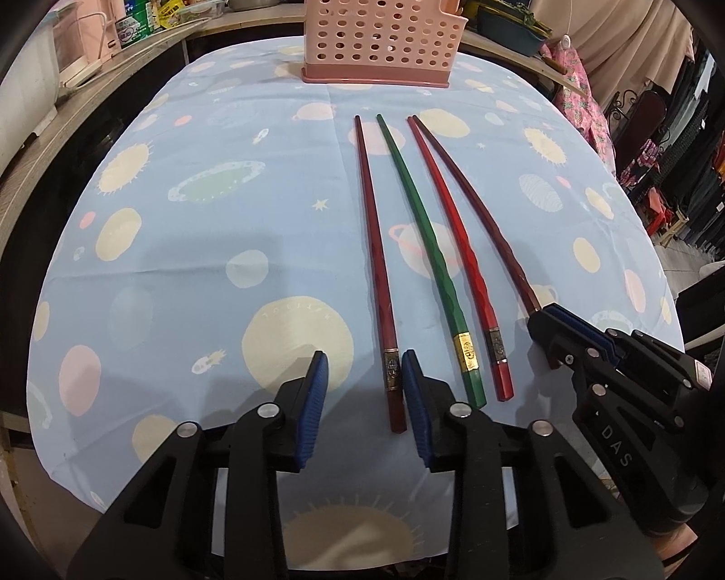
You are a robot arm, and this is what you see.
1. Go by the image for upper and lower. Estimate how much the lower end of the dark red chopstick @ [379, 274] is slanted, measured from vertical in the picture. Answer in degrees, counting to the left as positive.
-8
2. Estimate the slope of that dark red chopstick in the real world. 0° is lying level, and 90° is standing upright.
0°
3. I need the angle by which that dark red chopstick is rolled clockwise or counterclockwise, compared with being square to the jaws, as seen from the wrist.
CCW by 7°
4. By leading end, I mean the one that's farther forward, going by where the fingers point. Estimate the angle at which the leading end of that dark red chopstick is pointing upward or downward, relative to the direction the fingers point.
Up by 49°
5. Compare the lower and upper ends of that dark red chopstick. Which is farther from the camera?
Upper
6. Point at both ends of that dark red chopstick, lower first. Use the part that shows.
[399, 433] and [356, 116]
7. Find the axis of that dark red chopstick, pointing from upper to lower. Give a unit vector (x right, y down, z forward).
[0.09, 0.91, -0.41]
